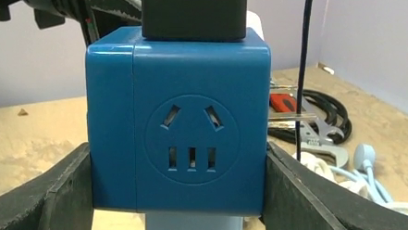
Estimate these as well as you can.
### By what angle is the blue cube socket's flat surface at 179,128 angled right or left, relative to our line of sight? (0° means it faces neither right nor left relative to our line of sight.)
left by 4°

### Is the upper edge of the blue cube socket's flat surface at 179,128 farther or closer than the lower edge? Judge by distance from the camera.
closer

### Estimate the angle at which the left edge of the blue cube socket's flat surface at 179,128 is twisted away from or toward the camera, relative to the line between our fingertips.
away by 4°

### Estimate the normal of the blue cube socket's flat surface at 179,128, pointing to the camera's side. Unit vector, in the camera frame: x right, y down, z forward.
[-0.01, 0.28, -0.96]

